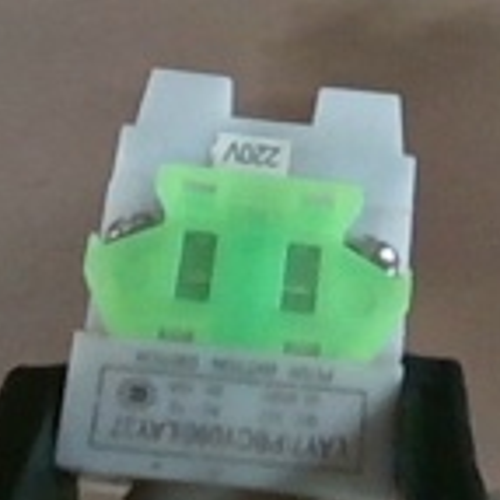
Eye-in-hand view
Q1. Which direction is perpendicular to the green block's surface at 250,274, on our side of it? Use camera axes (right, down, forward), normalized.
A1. x=-0.06, y=-0.27, z=-0.96

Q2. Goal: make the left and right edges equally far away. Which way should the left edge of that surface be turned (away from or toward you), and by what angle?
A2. turn it 4° toward me

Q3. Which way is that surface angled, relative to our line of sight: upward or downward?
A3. up

